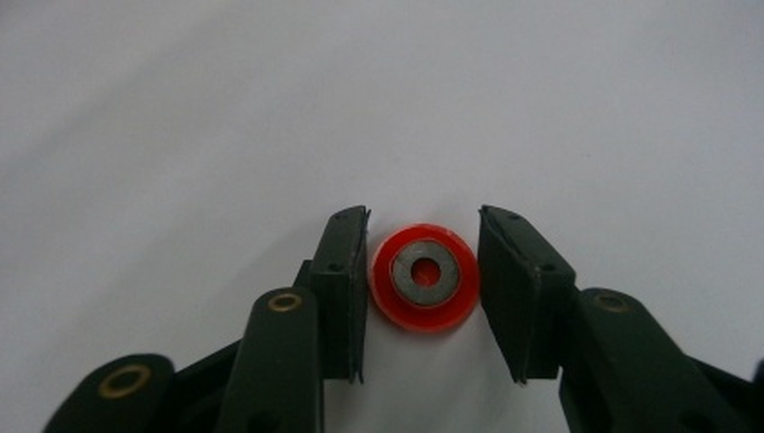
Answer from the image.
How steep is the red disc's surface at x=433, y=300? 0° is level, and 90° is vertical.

10 deg

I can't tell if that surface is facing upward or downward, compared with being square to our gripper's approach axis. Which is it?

up

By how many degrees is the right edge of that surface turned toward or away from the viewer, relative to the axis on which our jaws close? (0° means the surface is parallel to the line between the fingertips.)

3 deg away

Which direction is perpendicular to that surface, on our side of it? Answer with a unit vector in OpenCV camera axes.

x=0.06, y=-0.21, z=-0.98

